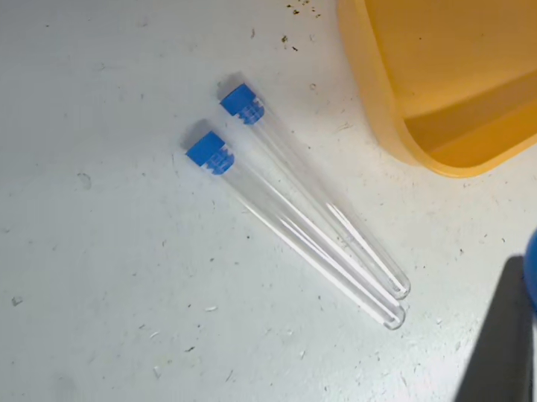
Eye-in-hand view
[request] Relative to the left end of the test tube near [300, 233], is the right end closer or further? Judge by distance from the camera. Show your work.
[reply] Ends: right [400, 326]; left [198, 139]
Axis, left to right (right, down, forward): (0.71, 0.67, 0.22)
Result: Further
